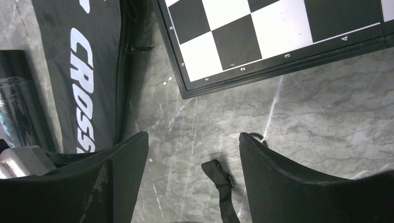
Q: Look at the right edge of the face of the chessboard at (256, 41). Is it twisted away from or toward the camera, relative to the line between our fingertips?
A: Toward the camera.
